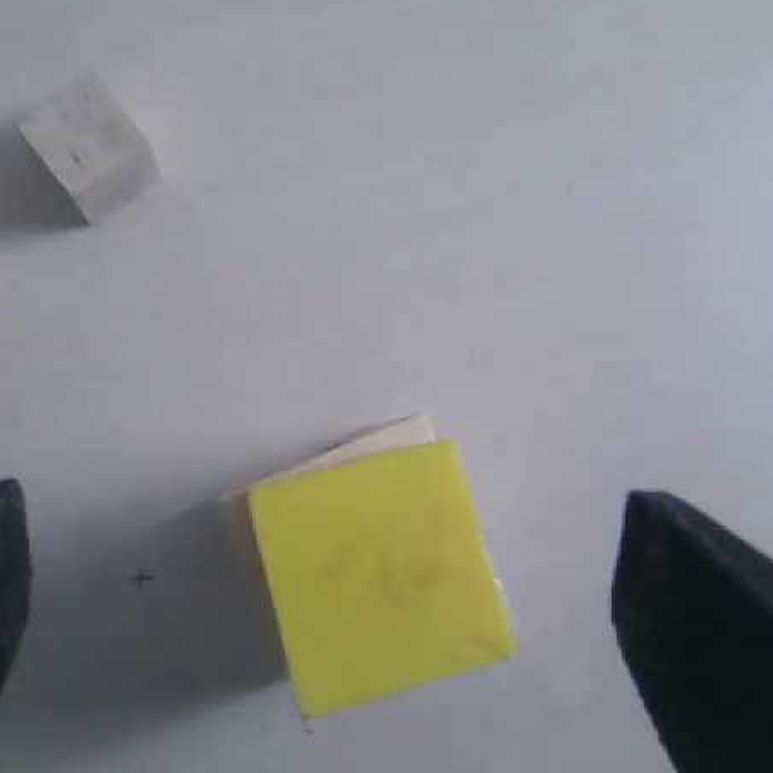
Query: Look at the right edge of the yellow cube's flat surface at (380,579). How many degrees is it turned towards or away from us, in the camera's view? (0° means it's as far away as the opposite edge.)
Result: 8 degrees away.
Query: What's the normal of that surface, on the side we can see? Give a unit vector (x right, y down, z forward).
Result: [0.15, -0.09, -0.98]
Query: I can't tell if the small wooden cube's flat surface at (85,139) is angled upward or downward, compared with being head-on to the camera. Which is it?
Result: Up.
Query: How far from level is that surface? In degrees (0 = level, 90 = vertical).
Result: 1 degree.
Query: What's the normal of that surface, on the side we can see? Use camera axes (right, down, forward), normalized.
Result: [0.16, -0.09, -0.98]
